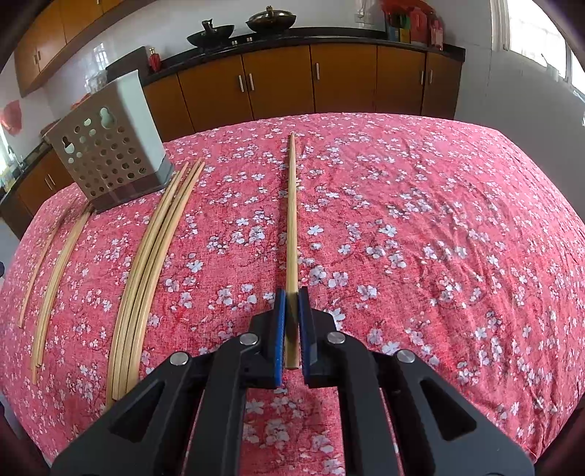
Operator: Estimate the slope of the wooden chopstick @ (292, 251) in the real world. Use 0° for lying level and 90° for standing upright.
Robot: 2 deg
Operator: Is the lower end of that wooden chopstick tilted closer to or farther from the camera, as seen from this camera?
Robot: Closer
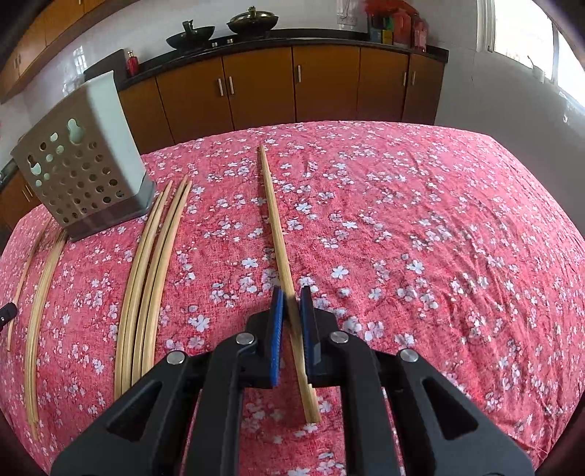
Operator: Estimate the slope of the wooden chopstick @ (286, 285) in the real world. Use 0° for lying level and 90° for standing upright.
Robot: 1 deg
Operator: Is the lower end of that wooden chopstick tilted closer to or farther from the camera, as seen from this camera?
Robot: Closer
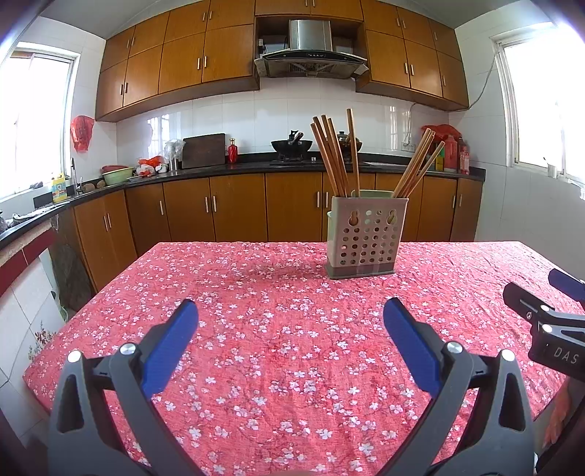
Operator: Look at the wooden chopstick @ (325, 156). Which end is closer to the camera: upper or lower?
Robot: Upper
